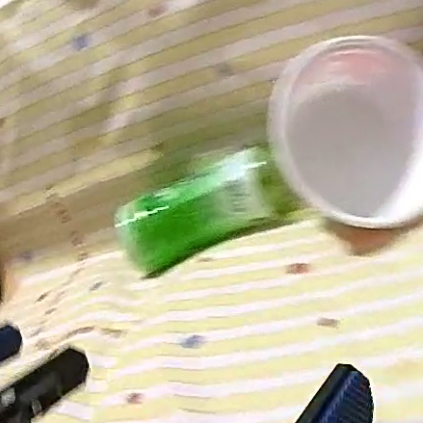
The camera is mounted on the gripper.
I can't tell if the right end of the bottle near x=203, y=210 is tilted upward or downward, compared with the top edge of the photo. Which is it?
upward
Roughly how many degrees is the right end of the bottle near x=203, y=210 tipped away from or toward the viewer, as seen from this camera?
toward the viewer by 21°
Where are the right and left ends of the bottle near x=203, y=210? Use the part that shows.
x=287, y=173 and x=122, y=249
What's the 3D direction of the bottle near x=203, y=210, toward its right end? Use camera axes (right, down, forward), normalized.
[0.87, -0.36, -0.35]
